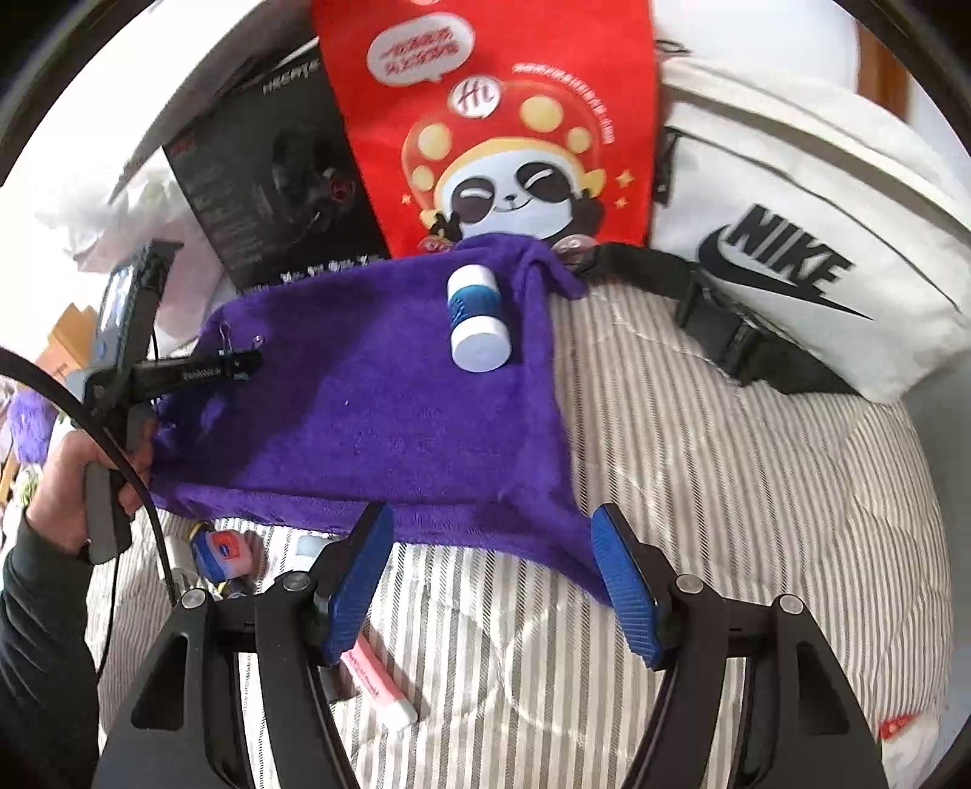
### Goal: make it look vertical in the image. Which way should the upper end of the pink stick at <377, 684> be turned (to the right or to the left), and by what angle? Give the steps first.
Ends: upper <350, 639>; lower <407, 727>
Result: Turn it to the right by 33 degrees

